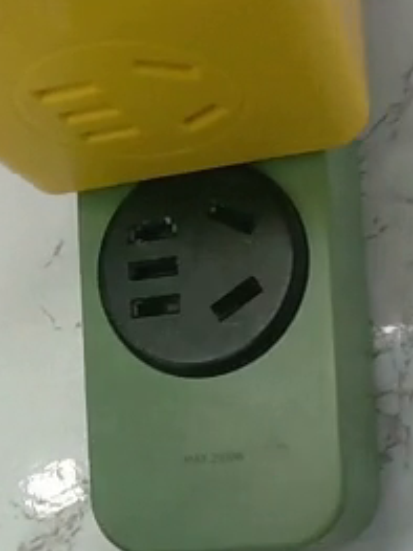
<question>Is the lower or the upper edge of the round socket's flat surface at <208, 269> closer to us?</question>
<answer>lower</answer>
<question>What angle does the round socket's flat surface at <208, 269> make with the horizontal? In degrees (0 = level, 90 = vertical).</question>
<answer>1°</answer>
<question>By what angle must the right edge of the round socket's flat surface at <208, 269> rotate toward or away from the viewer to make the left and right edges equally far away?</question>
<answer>turn it 20° away from the viewer</answer>
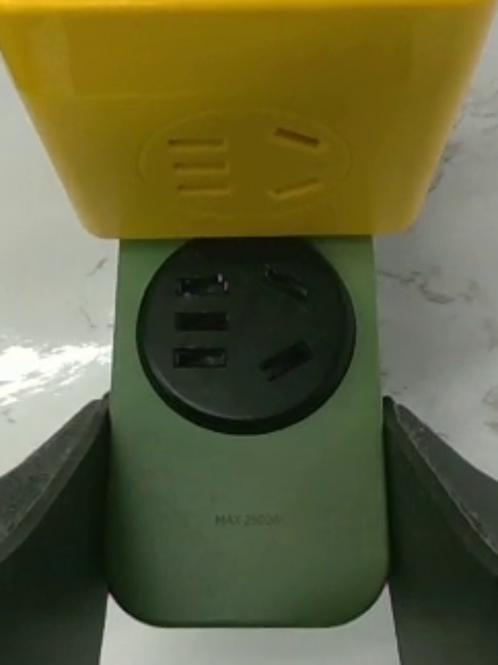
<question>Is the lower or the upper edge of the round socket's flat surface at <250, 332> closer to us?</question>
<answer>lower</answer>
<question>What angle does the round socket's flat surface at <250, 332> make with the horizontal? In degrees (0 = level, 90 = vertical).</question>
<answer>6°</answer>
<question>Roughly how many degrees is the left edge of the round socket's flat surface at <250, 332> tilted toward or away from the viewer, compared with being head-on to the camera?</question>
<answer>3° away</answer>
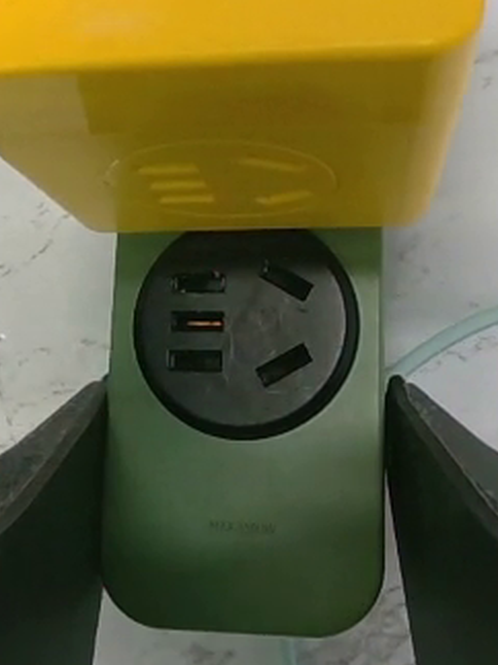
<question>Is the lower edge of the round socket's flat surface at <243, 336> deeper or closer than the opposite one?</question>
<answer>closer</answer>
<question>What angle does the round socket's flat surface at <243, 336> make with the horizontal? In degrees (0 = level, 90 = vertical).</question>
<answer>3°</answer>
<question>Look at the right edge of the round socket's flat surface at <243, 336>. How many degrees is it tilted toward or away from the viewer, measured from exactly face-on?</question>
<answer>7° toward</answer>
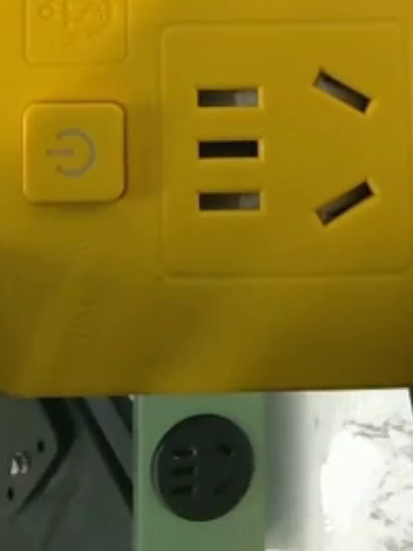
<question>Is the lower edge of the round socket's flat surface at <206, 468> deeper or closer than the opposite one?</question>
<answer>deeper</answer>
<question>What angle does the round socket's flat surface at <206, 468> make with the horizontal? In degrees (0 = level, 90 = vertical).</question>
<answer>46°</answer>
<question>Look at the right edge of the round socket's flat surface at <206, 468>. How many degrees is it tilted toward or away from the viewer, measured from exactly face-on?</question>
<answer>1° away</answer>
